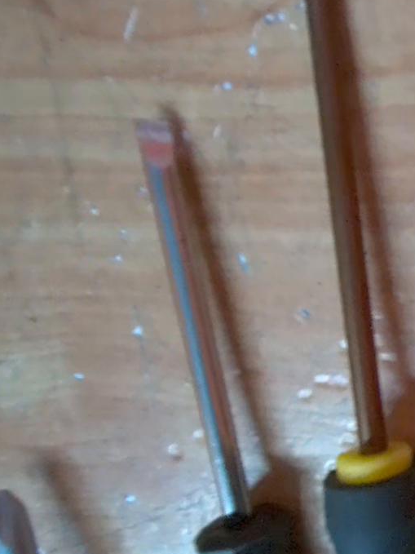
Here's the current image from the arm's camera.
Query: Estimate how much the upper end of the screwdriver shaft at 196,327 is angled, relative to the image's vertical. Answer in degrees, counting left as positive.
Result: 13
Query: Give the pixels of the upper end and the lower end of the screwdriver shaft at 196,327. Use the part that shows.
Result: 149,121 and 239,517
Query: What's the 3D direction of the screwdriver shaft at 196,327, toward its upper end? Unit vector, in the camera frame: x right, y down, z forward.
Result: x=-0.17, y=-0.99, z=0.02
